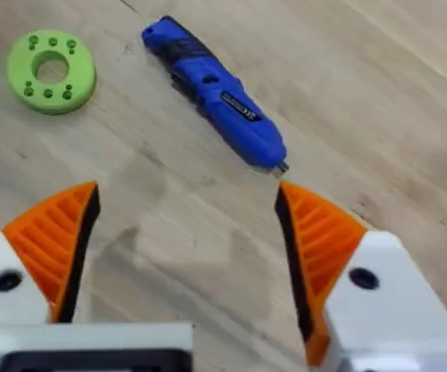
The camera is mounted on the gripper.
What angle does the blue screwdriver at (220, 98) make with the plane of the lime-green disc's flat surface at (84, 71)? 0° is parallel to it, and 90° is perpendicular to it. 2°
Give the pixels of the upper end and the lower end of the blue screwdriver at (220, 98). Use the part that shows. (153, 20) and (283, 172)
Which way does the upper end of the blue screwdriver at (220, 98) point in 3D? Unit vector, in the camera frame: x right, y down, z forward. [-0.64, -0.77, -0.02]
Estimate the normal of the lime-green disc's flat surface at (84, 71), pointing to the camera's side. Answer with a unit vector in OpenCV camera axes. [0.27, -0.15, -0.95]
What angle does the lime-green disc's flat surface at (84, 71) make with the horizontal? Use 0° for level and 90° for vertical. 0°
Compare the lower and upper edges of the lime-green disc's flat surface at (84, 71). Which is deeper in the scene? upper
